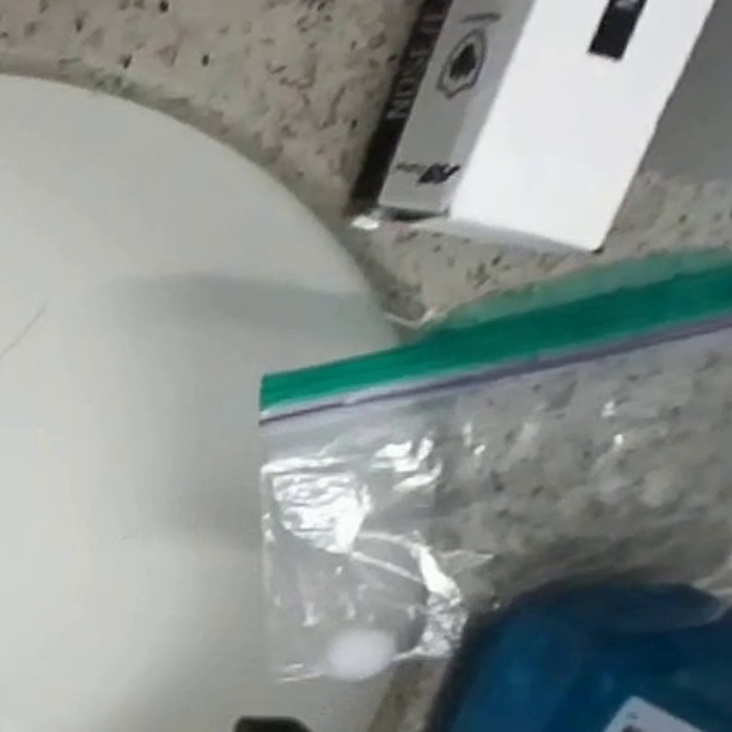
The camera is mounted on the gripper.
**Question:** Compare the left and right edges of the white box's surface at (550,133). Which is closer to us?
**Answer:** Left.

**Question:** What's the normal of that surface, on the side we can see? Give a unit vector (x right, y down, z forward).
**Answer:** (0.49, 0.22, -0.84)

